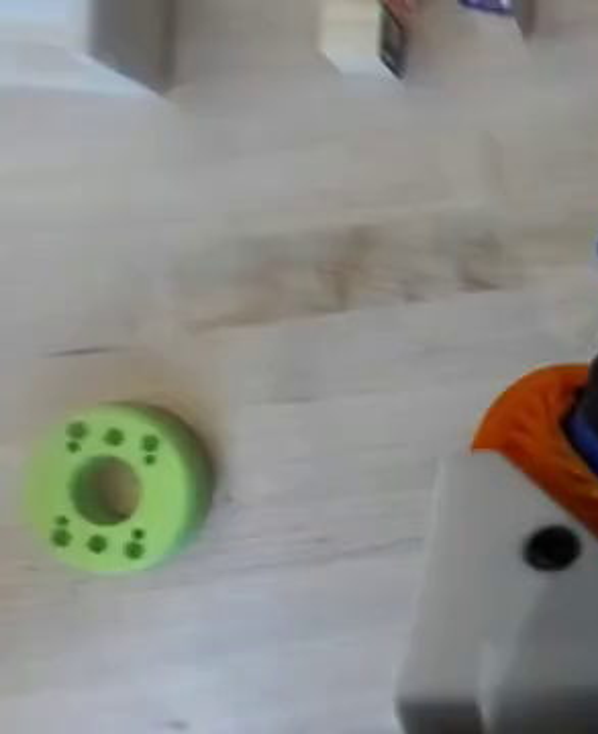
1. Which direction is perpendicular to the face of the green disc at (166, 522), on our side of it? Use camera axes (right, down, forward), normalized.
[-0.41, 0.03, -0.91]
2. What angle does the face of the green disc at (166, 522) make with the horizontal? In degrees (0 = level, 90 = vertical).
0°
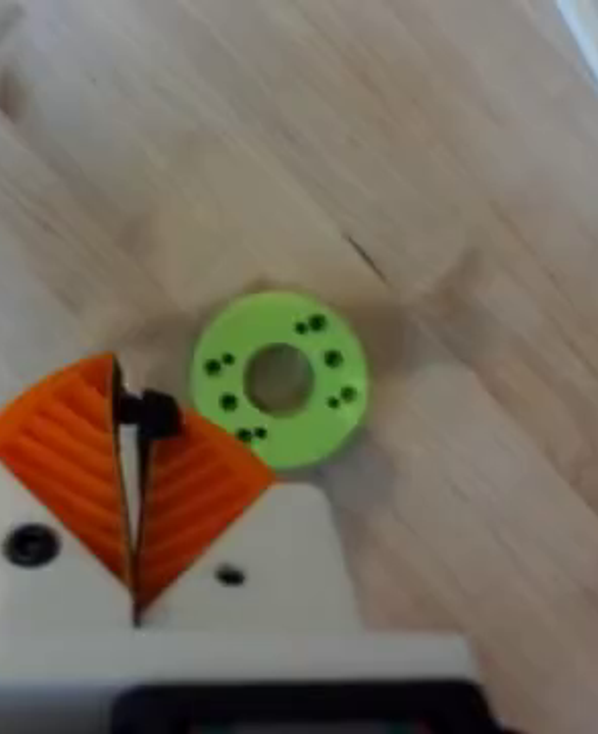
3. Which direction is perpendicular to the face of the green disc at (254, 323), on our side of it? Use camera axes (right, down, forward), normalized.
[0.14, 0.08, -0.99]
